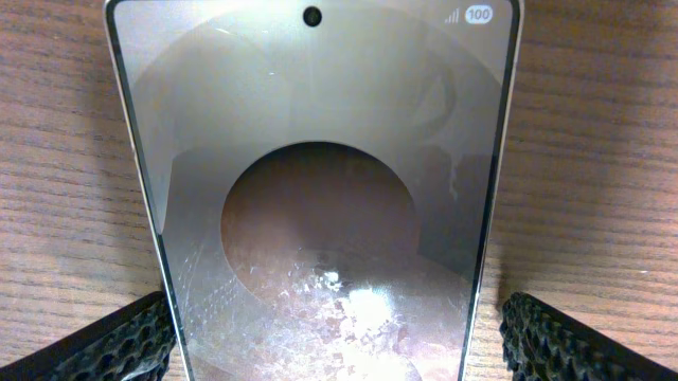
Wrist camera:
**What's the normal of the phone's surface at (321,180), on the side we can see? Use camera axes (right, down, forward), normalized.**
[0.02, 0.34, -0.94]

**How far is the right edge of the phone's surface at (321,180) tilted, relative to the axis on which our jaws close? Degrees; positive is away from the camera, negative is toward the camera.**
2

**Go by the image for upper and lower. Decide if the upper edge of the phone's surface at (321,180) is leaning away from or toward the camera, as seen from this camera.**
toward

